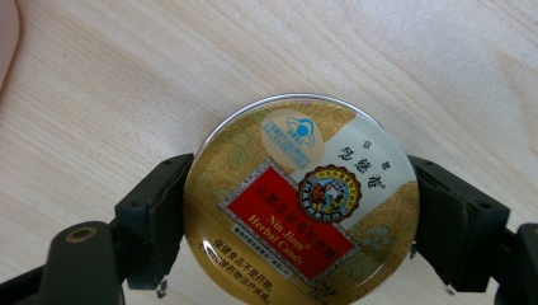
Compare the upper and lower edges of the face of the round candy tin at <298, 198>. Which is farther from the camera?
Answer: The lower edge
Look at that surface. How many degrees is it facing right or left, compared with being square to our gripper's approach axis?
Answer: Left by 2 deg
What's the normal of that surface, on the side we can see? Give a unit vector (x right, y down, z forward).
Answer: x=-0.03, y=0.21, z=-0.98
